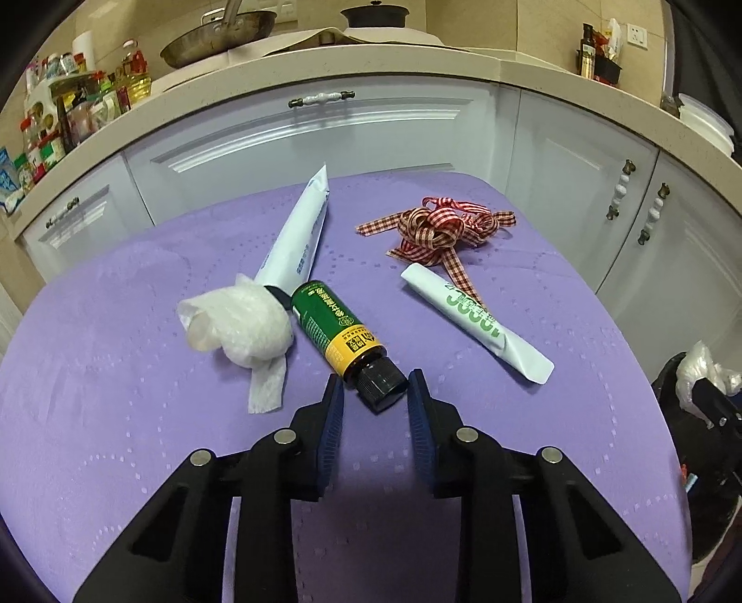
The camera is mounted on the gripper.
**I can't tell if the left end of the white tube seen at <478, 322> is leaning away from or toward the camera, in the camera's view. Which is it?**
away from the camera

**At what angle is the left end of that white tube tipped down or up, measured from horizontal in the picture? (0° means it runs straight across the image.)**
up by 39°

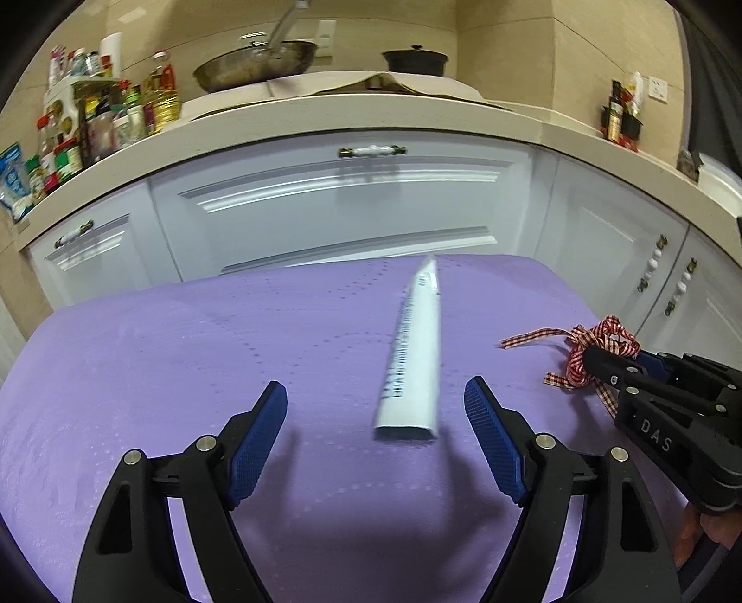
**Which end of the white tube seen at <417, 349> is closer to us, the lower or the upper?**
the lower end

